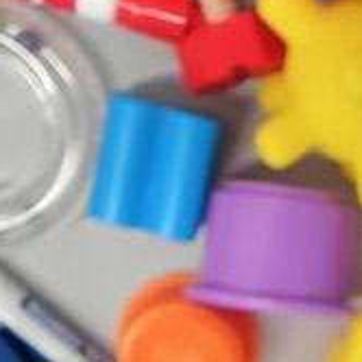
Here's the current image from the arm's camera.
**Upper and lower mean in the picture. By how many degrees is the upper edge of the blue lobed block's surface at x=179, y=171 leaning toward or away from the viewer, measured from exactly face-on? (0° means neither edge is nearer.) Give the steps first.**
Normal (right, down, forward): [-0.02, 0.03, -1.00]
Result: 1° toward the viewer

